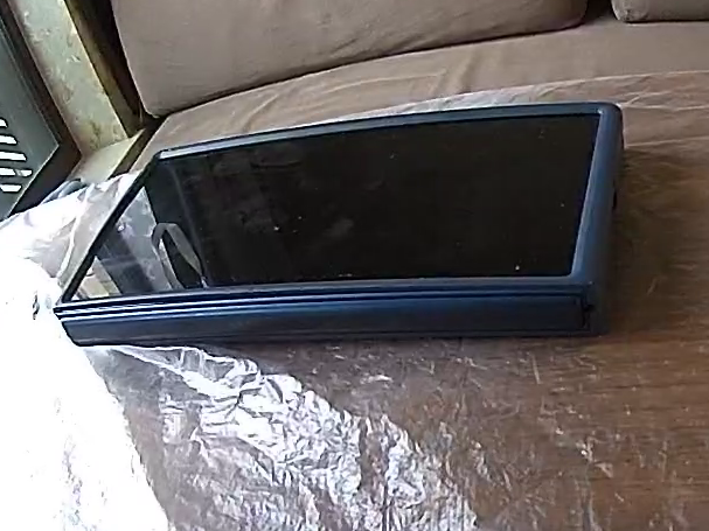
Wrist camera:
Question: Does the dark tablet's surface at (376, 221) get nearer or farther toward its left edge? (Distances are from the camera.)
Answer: Farther

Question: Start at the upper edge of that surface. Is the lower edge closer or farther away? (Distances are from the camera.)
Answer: Closer

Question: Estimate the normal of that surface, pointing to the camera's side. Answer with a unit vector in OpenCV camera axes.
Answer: x=-0.34, y=-0.69, z=-0.64

